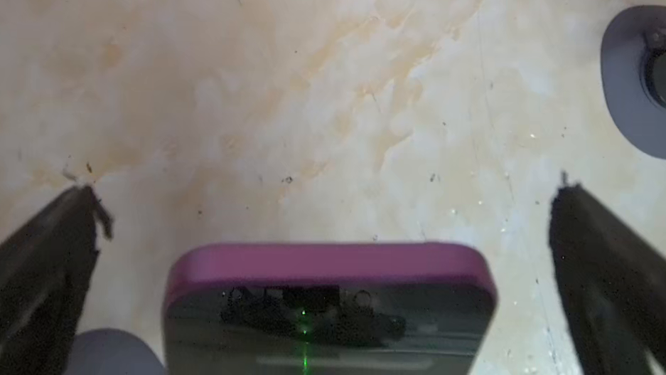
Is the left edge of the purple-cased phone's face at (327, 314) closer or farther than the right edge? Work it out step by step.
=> Normal (right, down, forward): x=0.10, y=0.80, z=-0.60
Result: closer
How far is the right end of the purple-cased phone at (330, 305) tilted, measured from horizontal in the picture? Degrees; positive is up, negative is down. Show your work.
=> Ends: right (498, 306); left (164, 303)
Result: -1
